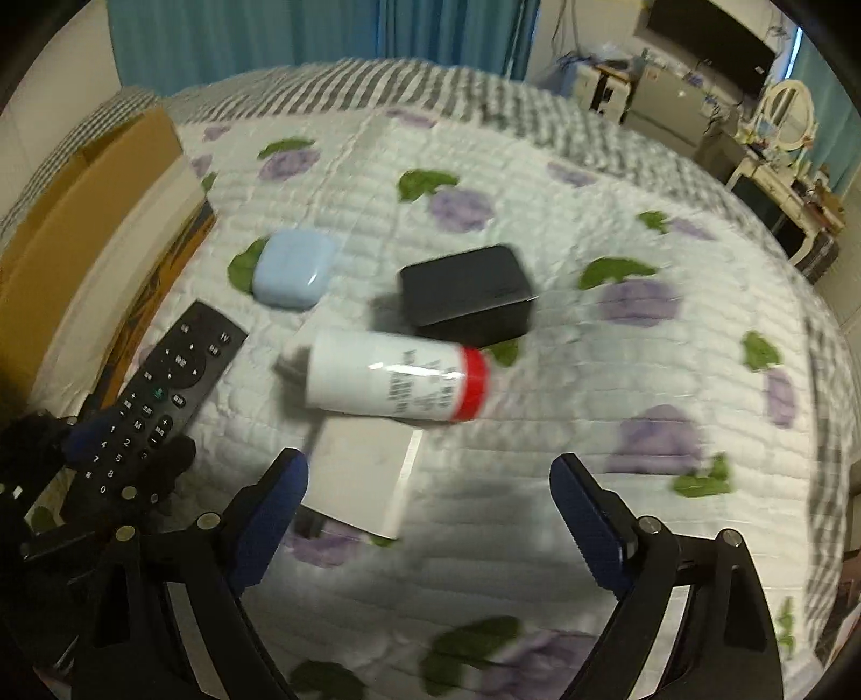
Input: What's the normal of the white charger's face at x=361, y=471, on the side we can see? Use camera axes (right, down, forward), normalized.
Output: [-0.01, -0.37, -0.93]
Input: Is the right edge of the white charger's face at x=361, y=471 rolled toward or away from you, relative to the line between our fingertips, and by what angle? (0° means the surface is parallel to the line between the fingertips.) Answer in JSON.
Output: {"direction": "toward", "degrees": 1}
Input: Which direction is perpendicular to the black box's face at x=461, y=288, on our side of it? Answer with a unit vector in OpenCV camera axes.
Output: [-0.09, -0.42, -0.91]
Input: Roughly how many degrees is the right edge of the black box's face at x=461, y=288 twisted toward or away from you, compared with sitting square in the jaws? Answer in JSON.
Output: {"direction": "toward", "degrees": 5}
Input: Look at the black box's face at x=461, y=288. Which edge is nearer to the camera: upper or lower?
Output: The lower edge
